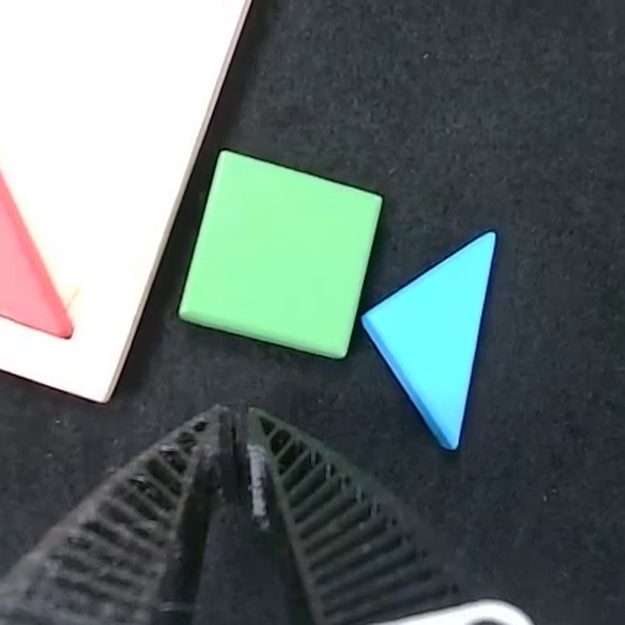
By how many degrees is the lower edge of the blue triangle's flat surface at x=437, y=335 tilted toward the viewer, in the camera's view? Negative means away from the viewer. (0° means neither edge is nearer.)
3
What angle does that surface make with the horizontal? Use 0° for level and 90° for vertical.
1 degree
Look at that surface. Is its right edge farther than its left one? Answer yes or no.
yes
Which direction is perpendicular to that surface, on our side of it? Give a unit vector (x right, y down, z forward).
[0.14, -0.09, -0.99]
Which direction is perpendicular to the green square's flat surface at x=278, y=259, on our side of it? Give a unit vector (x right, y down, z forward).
[0.15, -0.09, -0.98]
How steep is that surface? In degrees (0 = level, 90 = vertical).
1 degree
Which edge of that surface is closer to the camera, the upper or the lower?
lower
